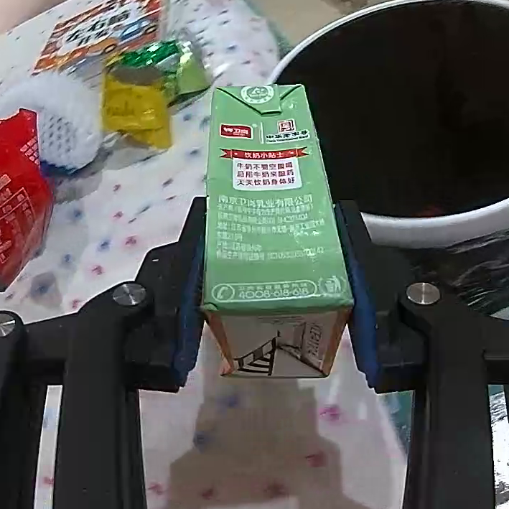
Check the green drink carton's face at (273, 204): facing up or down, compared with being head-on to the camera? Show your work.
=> Normal (right, down, forward): (0.07, -0.59, -0.81)
Result: Up
